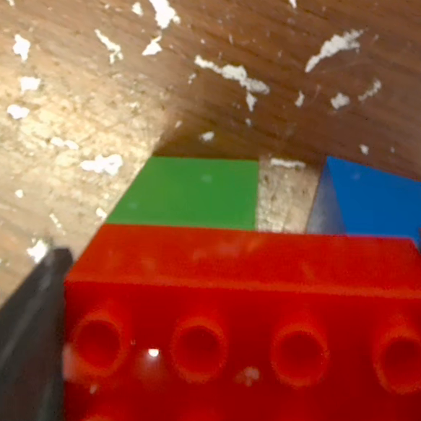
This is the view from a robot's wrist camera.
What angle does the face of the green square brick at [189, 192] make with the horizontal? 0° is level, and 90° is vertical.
85°.
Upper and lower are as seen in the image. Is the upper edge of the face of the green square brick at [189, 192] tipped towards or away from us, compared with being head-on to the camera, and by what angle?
67° away.
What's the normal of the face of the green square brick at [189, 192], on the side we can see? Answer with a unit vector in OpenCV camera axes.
x=0.07, y=-0.90, z=-0.42
